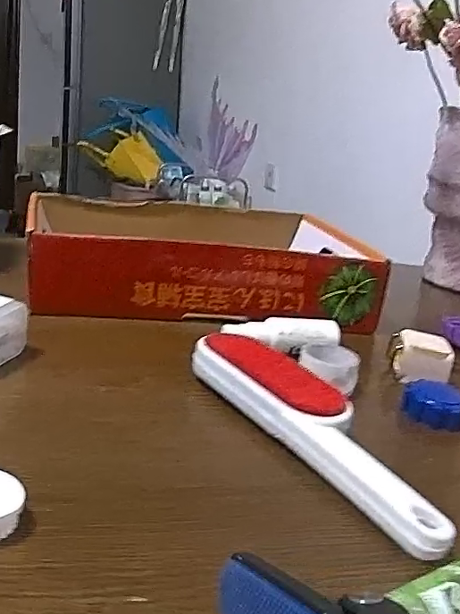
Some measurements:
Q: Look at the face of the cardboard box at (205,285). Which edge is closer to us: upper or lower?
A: Upper
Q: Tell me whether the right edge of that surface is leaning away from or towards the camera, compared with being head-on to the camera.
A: Away
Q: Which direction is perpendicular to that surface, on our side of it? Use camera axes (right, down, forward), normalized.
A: x=0.25, y=0.35, z=-0.90
